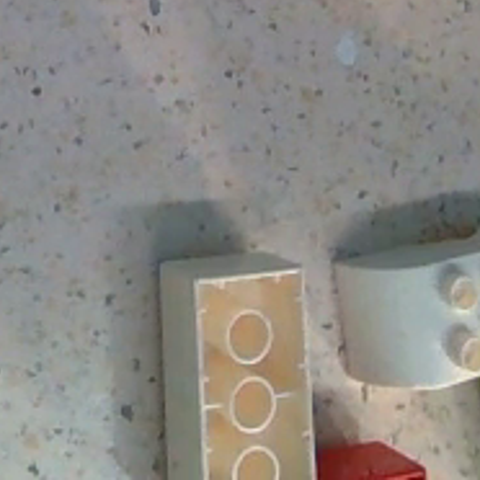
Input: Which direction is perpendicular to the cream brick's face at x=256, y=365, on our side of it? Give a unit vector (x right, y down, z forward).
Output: [0.46, 0.19, -0.87]
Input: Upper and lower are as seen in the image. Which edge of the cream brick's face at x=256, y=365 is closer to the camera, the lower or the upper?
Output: The upper edge
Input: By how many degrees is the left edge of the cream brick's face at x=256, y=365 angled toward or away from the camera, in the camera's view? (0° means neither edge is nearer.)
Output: Toward the camera by 29°
